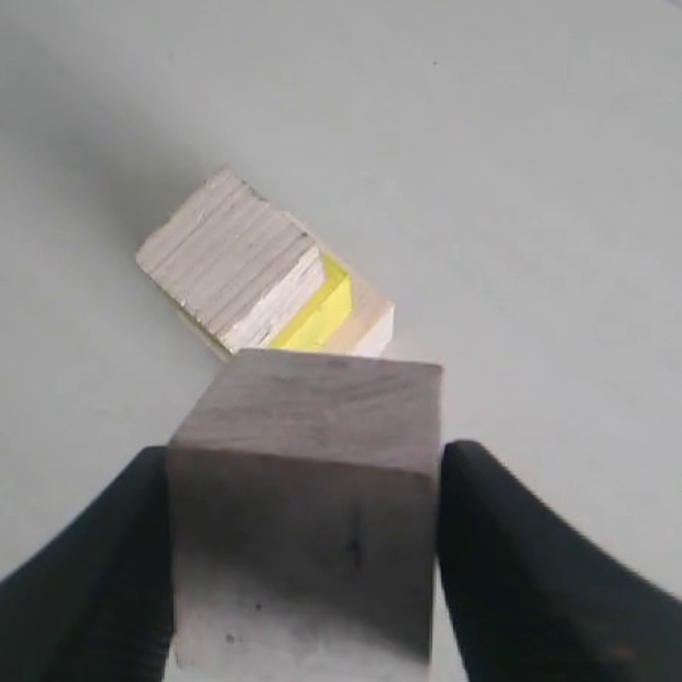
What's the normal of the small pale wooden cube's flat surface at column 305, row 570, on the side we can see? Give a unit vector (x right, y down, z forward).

[-0.15, 0.30, -0.94]

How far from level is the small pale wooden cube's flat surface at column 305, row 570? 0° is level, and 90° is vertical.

30°.

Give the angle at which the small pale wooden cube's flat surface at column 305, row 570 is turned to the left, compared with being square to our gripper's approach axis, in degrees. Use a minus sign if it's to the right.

12

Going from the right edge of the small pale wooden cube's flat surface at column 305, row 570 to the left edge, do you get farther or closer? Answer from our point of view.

Farther.

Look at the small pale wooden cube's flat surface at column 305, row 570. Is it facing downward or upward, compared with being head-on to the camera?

Down.

